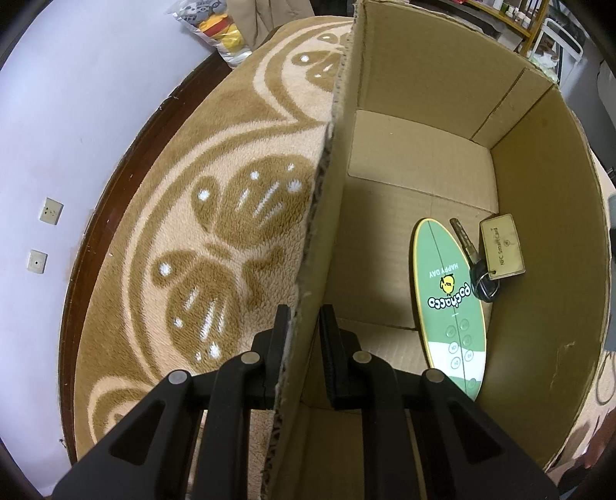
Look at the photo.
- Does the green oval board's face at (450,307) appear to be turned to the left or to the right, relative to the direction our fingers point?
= left
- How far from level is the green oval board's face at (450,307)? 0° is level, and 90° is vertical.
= 2°
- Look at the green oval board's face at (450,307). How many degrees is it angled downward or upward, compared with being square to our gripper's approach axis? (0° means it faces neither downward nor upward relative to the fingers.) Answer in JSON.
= {"direction": "up", "degrees": 27}
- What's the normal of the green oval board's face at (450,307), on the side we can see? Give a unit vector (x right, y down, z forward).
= (-0.10, -0.20, -0.97)
